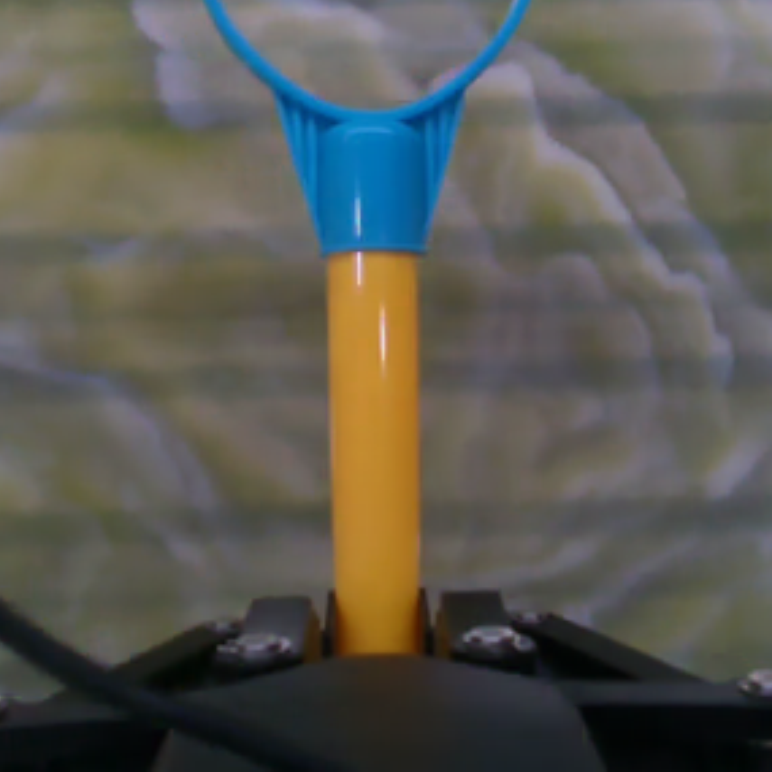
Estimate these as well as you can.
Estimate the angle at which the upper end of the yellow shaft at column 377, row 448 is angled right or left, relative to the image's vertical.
0 degrees.
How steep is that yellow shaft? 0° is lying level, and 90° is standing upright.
6 degrees.
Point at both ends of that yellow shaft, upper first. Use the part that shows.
column 376, row 253 and column 378, row 653
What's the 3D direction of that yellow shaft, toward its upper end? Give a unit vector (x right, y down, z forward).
(-0.01, -1.00, 0.03)
